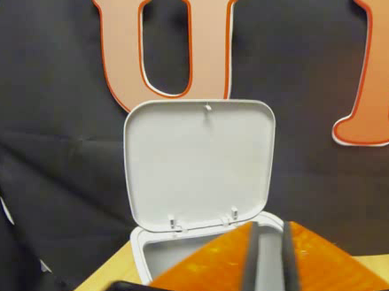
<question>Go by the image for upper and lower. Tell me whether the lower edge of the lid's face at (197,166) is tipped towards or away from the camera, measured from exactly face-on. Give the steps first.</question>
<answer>Normal (right, down, forward): (0.32, 0.39, -0.86)
Result: away from the camera</answer>
